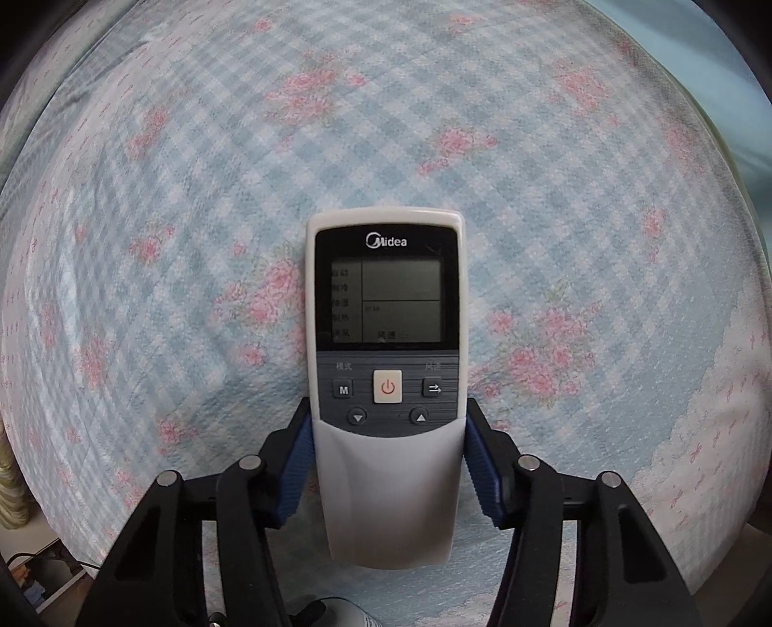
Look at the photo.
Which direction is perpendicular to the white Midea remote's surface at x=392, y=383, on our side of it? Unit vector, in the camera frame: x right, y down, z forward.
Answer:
[-0.05, 0.01, -1.00]
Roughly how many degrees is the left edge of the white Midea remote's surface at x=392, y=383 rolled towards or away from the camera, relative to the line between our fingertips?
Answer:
away from the camera by 3°
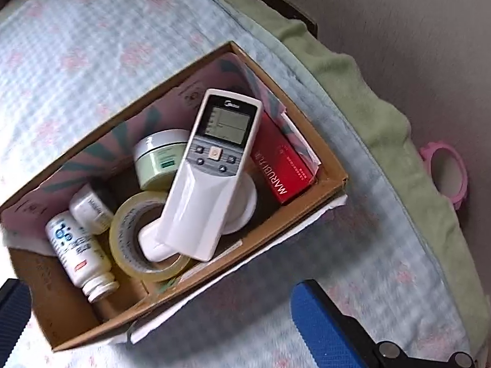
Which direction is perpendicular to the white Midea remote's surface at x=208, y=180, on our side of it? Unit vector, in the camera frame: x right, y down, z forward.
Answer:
[-0.07, -0.16, -0.98]
